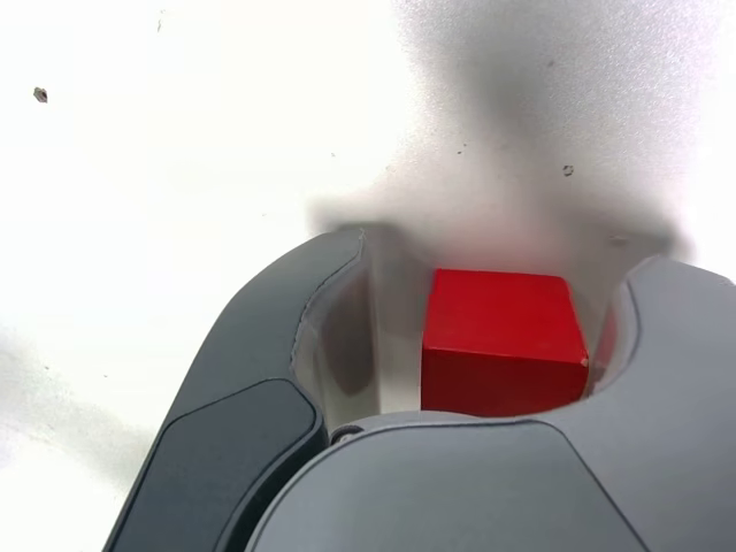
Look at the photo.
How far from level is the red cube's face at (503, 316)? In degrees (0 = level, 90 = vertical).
87°
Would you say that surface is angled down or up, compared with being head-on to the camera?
up
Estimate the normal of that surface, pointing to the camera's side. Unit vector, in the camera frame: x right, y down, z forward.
[-0.05, -0.87, -0.49]
